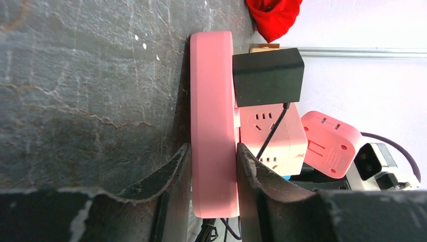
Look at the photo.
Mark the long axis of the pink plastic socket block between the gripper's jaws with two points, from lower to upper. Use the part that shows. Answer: (215, 217) and (212, 31)
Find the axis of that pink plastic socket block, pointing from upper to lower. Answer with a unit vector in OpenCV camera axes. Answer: x=0.01, y=0.99, z=-0.14
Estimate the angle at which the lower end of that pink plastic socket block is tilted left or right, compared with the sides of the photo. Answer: 1 deg right
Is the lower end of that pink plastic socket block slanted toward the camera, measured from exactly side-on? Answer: yep
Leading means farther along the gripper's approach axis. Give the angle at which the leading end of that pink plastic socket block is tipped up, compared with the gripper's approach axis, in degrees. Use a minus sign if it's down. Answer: 31
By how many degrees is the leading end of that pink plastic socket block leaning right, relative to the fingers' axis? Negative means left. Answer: 0
